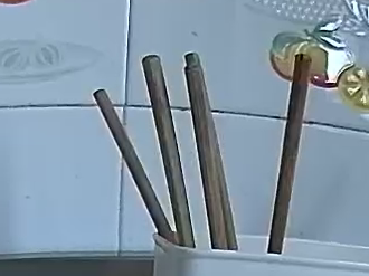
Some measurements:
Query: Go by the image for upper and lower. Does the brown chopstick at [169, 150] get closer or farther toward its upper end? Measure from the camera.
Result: closer
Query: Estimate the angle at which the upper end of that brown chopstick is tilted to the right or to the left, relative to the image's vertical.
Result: 11 deg left
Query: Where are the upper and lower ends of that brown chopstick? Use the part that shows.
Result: [150, 54] and [188, 247]
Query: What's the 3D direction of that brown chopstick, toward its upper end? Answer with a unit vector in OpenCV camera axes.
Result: x=-0.15, y=-0.89, z=-0.43
